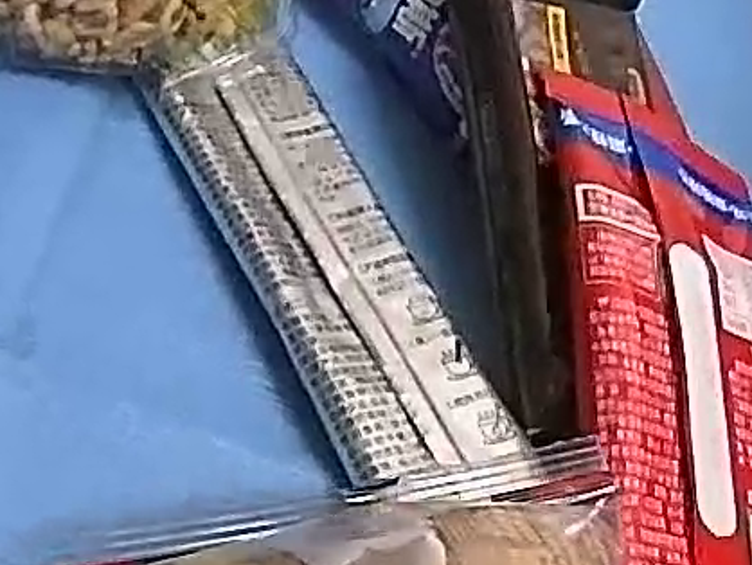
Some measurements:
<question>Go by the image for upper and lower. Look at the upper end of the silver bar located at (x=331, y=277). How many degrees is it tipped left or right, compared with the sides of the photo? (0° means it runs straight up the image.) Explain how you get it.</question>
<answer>Ends: upper (x=204, y=50); lower (x=458, y=504)
Result: left by 29 degrees</answer>
